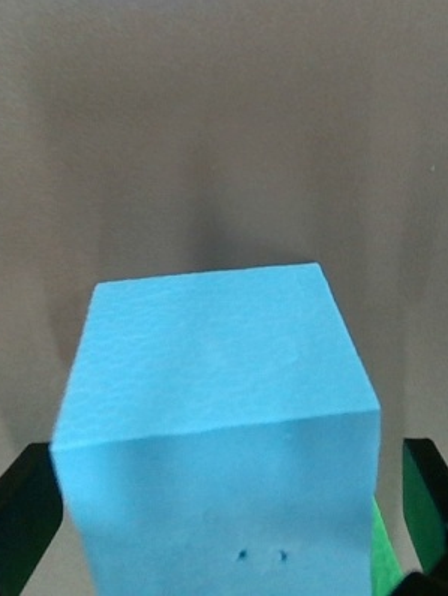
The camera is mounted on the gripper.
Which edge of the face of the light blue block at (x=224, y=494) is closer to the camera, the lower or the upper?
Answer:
the upper edge
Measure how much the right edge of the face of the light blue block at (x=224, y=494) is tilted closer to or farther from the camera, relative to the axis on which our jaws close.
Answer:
6° farther from the camera
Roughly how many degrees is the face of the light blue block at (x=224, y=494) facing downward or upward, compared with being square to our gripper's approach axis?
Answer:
17° downward
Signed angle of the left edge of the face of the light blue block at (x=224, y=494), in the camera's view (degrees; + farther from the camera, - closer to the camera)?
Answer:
-5
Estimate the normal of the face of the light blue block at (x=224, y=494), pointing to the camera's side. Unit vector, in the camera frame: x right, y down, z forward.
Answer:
x=0.04, y=0.49, z=-0.87
